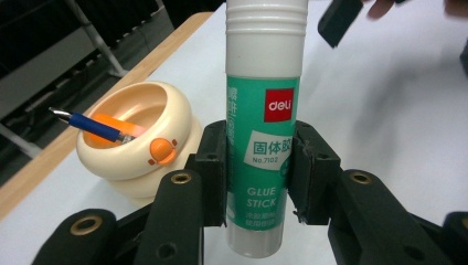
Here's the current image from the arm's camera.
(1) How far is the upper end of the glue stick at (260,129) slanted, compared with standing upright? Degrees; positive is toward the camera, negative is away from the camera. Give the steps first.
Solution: Ends: upper (267,0); lower (253,257)
Axis, lower to upper (right, down, forward): [0.02, -0.96, -0.27]
Up: [-0.24, -0.64, -0.73]
Result: -32
